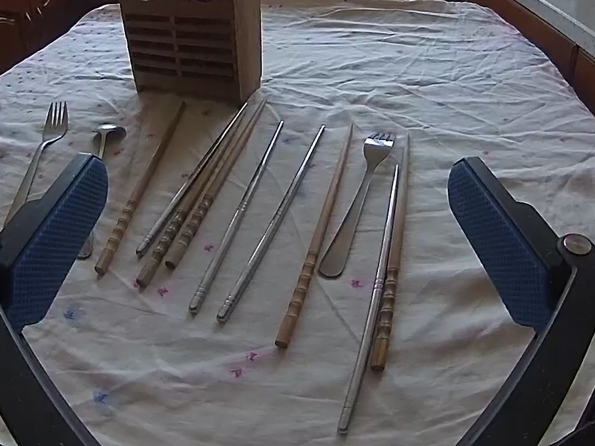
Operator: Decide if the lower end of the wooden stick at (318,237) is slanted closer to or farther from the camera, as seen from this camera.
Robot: closer
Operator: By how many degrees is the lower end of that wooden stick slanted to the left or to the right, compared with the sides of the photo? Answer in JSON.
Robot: {"direction": "left", "degrees": 18}
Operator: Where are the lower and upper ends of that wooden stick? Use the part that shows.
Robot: (279,347) and (351,124)
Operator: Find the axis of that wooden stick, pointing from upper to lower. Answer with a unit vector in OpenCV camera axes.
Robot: (-0.25, 0.69, -0.68)
